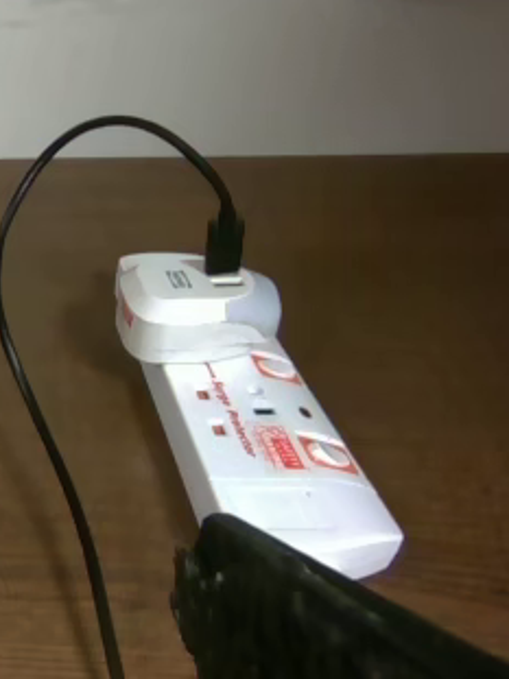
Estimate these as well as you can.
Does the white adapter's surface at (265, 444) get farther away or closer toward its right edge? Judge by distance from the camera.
farther away
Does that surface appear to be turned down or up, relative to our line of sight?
up
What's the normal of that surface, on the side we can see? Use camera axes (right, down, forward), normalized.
[0.22, -0.77, -0.60]
